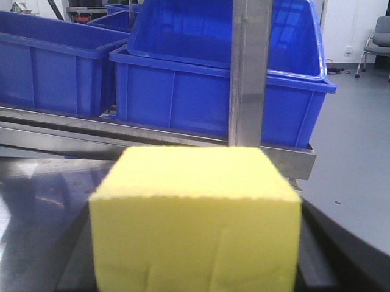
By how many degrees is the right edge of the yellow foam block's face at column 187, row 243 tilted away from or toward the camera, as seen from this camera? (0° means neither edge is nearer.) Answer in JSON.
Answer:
{"direction": "none", "degrees": 0}
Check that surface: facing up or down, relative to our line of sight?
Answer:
Down
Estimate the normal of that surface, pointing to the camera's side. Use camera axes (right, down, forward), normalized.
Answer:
(0.02, 0.35, -0.94)
